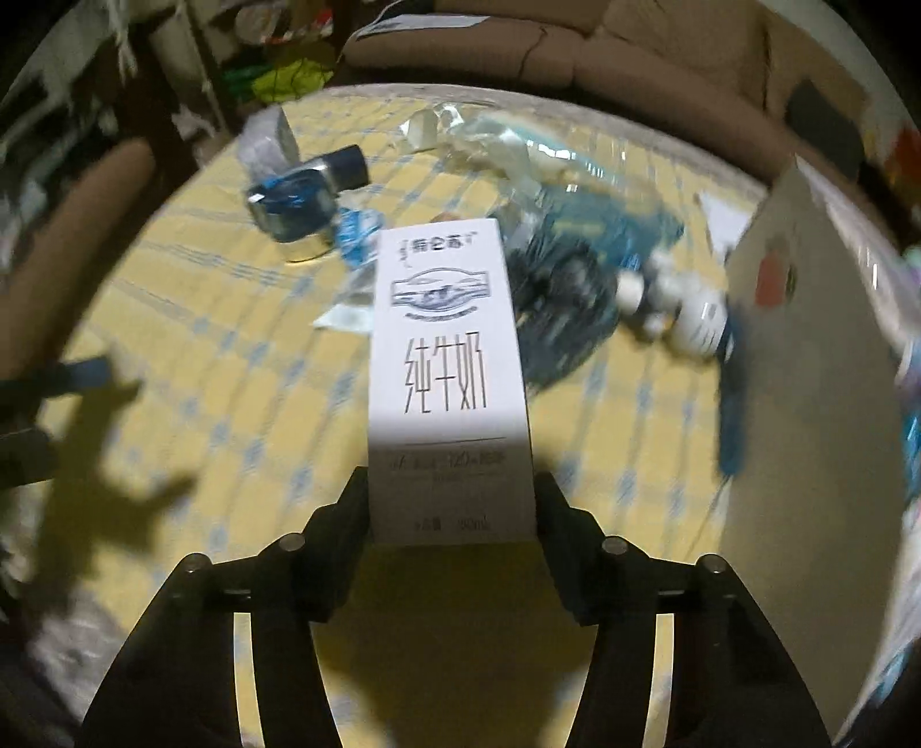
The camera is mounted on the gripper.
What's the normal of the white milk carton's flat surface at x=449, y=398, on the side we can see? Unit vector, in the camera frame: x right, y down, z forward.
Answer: (-0.04, -0.39, -0.92)
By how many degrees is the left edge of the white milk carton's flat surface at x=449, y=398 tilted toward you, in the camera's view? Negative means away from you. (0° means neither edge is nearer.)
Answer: -4
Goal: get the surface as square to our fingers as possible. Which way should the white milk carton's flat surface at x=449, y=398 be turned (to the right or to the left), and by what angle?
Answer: Turn it right by 5°.
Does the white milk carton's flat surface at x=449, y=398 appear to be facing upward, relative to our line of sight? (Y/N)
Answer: Y
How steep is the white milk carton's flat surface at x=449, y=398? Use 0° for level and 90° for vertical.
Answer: 3°.
